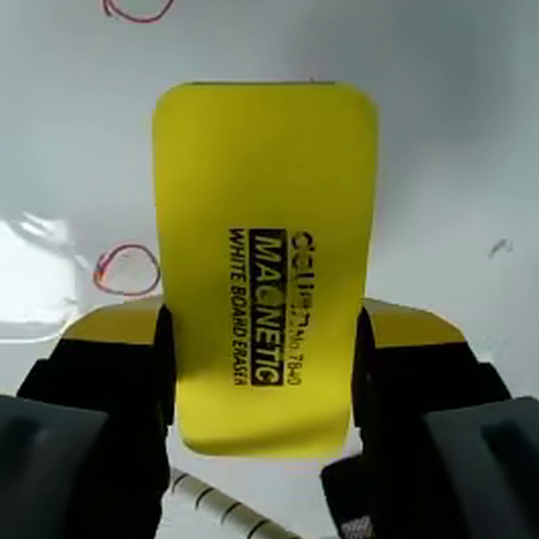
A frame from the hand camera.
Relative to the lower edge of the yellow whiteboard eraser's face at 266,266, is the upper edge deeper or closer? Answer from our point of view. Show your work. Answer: Normal (right, down, forward): [0.00, 0.36, -0.93]
Result: closer
